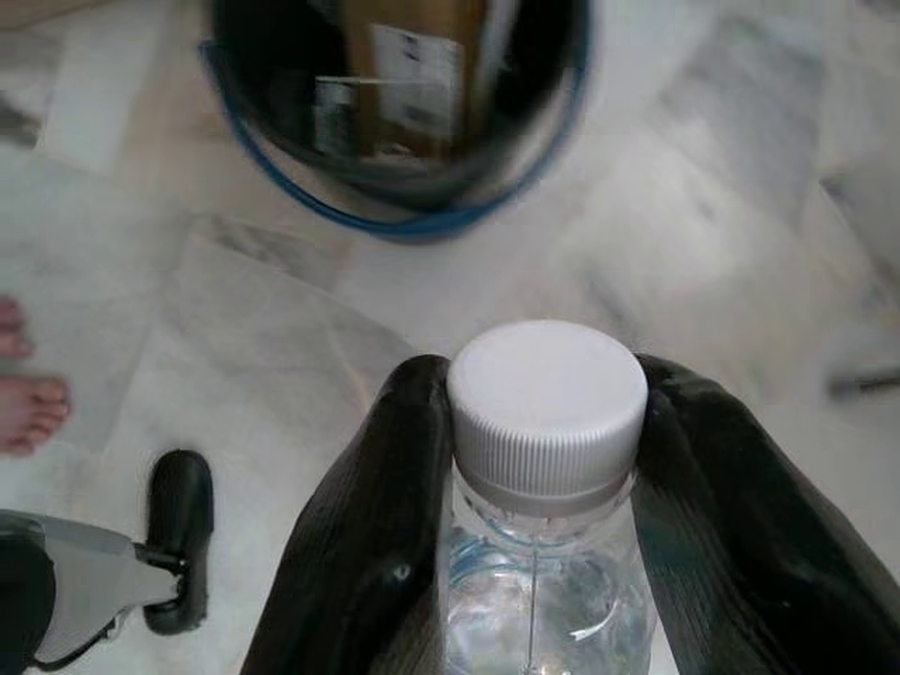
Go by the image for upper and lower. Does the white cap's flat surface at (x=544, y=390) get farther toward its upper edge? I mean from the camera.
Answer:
yes
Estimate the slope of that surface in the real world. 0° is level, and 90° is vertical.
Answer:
49 degrees
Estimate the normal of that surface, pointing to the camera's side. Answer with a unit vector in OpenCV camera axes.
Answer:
[-0.02, -0.83, -0.55]
